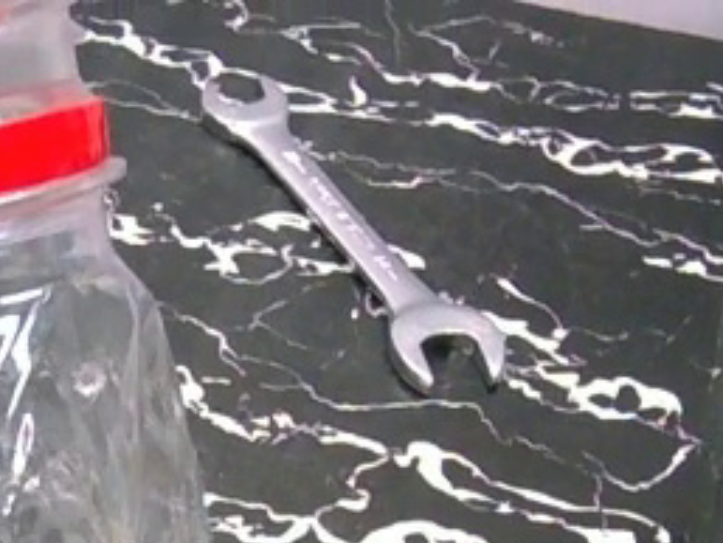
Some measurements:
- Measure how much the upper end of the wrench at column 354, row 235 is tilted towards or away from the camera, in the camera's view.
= Away from the camera by 40 degrees
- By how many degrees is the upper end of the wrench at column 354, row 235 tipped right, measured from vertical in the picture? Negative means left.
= -39
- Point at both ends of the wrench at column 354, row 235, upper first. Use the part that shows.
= column 219, row 72 and column 484, row 394
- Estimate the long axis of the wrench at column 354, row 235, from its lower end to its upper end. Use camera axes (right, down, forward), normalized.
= (-0.51, -0.61, 0.61)
